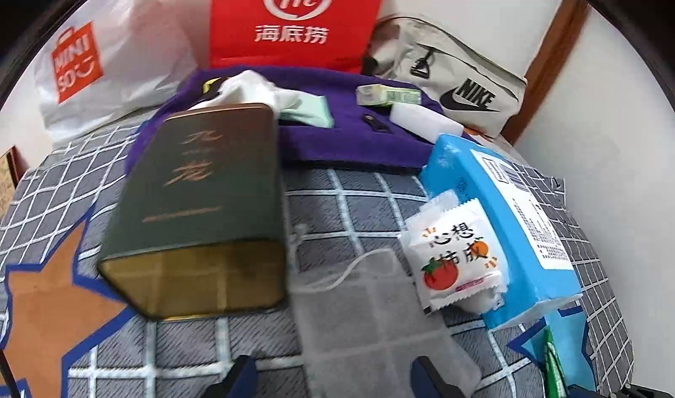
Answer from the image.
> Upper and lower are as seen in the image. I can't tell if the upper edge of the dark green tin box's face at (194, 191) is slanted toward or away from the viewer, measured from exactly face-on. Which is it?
Away
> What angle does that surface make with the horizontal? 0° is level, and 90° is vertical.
1 degree
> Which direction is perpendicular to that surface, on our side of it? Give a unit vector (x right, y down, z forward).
[0.21, -0.73, -0.65]
